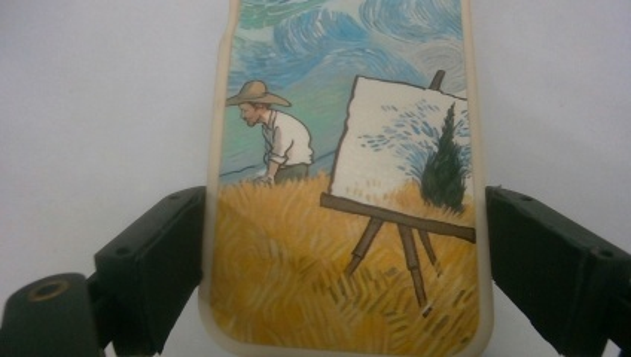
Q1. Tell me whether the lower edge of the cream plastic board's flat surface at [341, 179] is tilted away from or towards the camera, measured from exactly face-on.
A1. Towards.

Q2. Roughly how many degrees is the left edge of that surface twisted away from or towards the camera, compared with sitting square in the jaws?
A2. 1° towards.

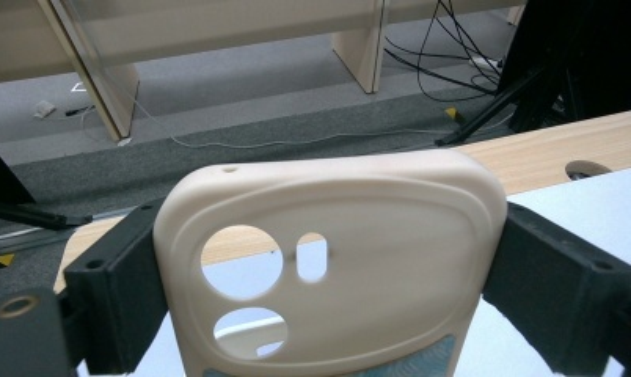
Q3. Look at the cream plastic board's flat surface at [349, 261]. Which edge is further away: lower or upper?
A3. Lower.

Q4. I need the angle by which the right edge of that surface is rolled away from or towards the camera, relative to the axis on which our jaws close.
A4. 4° away.

